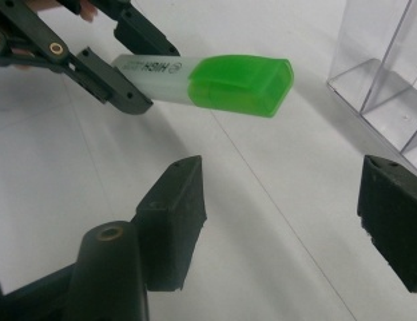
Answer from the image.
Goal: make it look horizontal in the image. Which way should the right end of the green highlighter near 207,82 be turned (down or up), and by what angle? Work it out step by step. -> Ends: right 291,92; left 114,72
Result: turn it up by 6 deg
